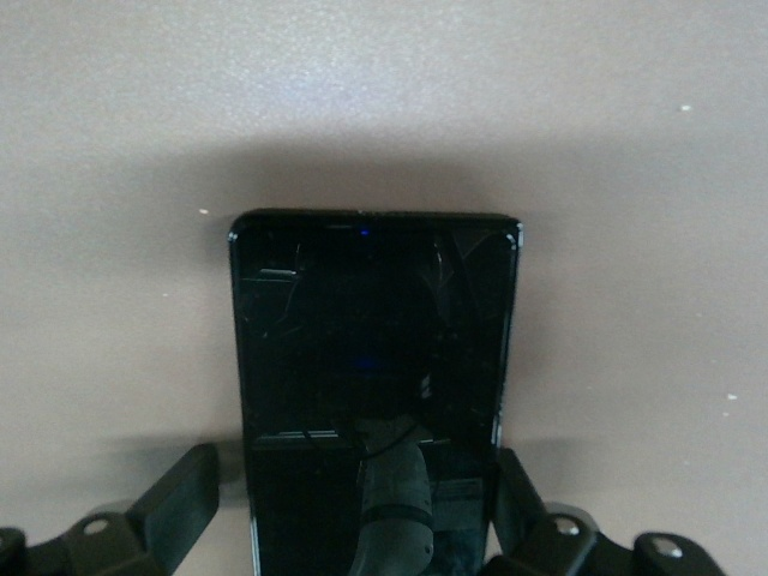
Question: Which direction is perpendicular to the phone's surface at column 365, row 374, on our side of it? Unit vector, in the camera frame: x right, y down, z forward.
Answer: [0.02, 0.27, -0.96]

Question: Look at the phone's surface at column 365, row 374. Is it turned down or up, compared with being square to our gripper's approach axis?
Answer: down

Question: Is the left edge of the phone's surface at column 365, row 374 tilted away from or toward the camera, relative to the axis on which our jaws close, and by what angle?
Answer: toward the camera by 1 deg

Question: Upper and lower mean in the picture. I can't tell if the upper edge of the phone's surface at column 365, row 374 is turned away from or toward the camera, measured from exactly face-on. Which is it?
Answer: toward the camera

